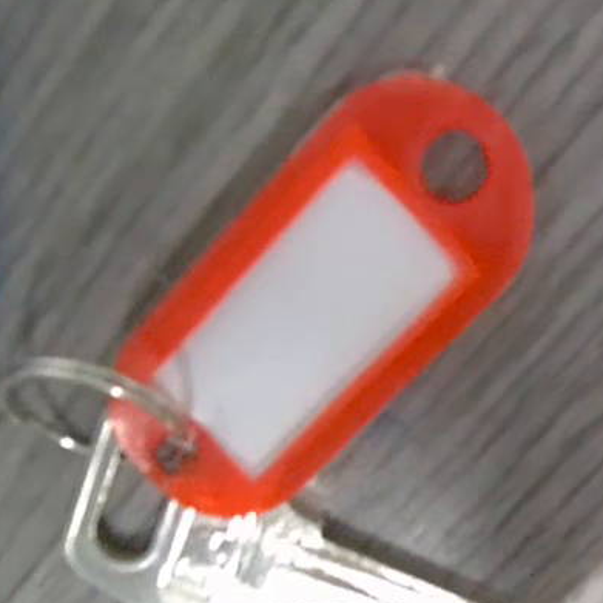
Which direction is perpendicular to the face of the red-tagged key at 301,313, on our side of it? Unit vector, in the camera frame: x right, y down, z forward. x=-0.19, y=0.31, z=-0.93
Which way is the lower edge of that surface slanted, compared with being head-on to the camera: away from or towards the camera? away
